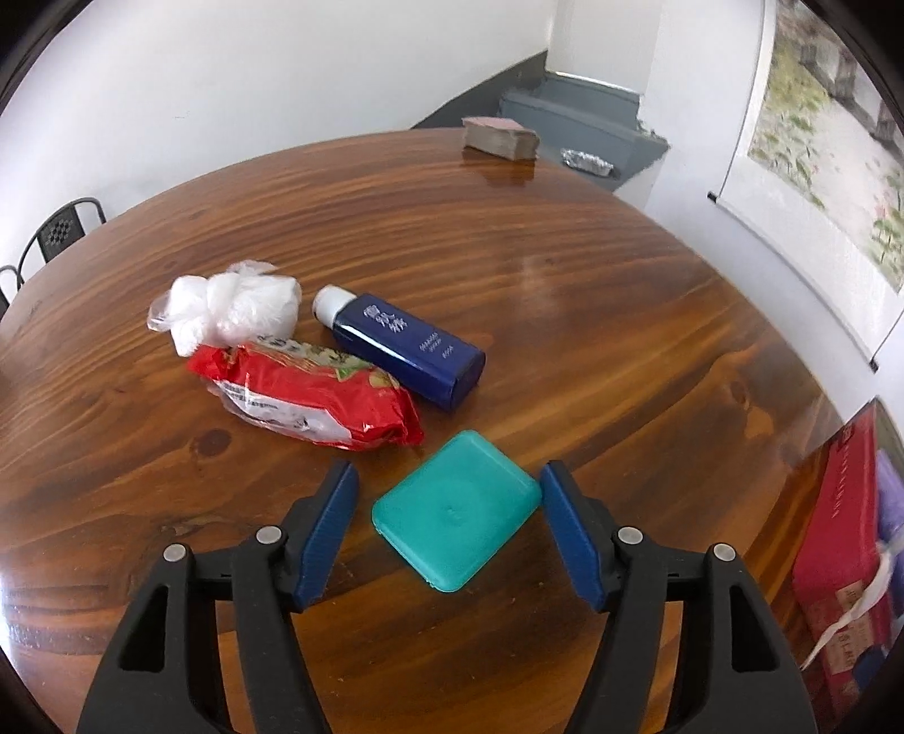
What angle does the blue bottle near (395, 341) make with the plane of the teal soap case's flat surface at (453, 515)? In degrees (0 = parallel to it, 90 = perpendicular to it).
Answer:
1°.
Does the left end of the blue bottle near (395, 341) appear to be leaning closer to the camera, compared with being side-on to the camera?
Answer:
Nope.
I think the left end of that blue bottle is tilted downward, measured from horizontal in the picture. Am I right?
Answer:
Nope.
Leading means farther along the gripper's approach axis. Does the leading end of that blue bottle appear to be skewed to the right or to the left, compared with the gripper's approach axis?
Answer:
Left.
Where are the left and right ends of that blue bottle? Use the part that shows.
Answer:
(315, 295) and (474, 387)
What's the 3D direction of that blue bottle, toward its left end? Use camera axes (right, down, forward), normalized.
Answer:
(-0.82, -0.47, 0.31)
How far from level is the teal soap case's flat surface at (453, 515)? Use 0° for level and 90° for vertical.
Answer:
2°.
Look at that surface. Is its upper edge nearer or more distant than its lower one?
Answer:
More distant.
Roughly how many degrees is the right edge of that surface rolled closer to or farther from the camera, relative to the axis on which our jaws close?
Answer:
3° farther.
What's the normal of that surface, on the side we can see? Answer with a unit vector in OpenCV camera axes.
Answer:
(0.08, -0.61, -0.78)
